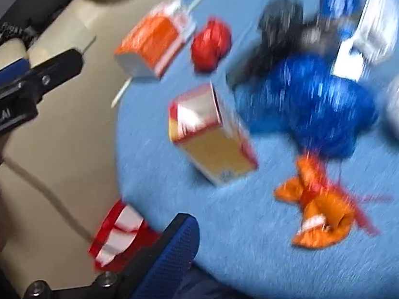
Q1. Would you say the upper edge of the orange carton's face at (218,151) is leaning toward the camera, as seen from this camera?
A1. yes

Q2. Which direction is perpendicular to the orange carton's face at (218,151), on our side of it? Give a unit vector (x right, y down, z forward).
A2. (0.01, 0.69, -0.72)

